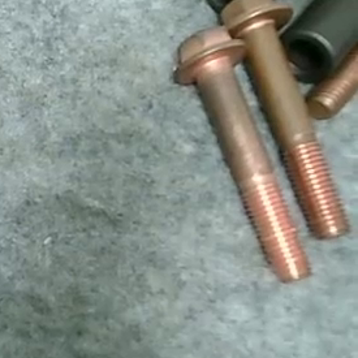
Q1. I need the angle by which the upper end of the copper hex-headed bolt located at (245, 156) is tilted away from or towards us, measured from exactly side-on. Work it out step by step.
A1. Ends: upper (195, 34); lower (295, 280)
Axis, lower to upper (right, down, forward): [-0.34, -0.92, 0.22]
Result: away by 13°

